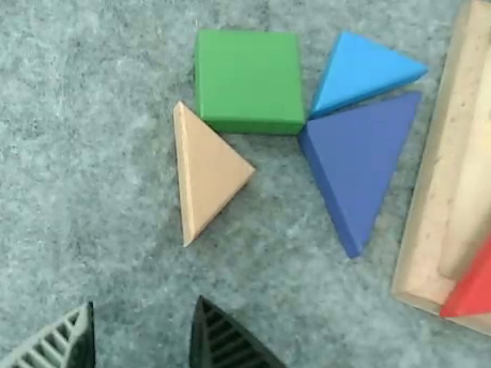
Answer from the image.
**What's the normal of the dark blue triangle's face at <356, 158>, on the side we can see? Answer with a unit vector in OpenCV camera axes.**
[0.27, -0.37, -0.89]

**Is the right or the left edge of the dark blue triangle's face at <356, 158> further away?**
Right.

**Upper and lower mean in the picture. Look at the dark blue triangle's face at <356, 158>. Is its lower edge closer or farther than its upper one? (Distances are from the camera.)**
Closer.

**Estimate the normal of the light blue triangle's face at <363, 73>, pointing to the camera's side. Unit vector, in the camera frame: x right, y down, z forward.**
[0.28, -0.34, -0.90]

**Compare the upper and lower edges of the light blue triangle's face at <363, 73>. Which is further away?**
Upper.

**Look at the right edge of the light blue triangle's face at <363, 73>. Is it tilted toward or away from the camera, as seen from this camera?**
Away.

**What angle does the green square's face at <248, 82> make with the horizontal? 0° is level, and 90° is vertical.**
2°.

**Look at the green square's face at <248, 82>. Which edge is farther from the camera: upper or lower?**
Upper.

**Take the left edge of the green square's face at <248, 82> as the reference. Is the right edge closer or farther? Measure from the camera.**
Farther.

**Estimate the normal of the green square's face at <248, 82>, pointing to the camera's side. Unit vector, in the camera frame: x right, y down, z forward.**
[0.26, -0.38, -0.89]

